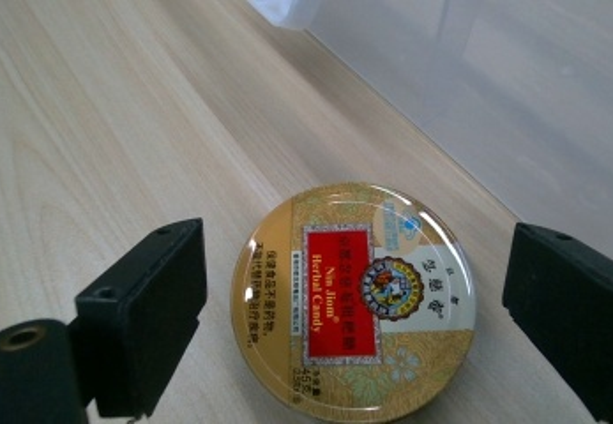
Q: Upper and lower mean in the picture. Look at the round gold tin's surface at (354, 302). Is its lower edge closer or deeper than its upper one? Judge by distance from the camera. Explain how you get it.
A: Normal (right, down, forward): (-0.10, -0.42, -0.90)
Result: Closer
